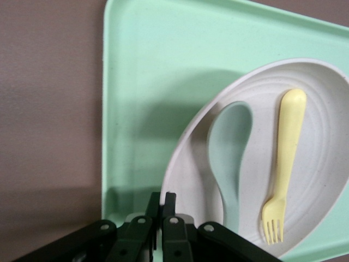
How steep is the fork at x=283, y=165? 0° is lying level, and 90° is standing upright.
10°.
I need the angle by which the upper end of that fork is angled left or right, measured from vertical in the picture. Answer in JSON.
{"direction": "right", "degrees": 10}
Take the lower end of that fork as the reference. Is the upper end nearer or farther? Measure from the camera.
Nearer.
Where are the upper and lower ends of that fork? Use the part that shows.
x=297, y=89 and x=269, y=244
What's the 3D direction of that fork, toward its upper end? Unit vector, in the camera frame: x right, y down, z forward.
[0.00, -0.96, -0.29]
